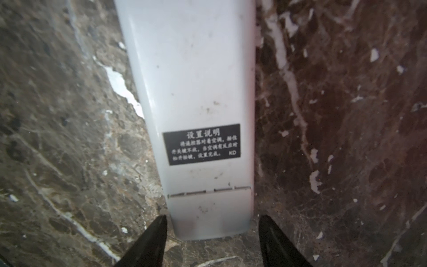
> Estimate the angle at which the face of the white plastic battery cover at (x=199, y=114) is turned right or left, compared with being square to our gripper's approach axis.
3 deg right.
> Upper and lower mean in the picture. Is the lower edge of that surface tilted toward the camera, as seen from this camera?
No.
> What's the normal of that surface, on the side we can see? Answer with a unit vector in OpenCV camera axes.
x=0.08, y=0.34, z=-0.94
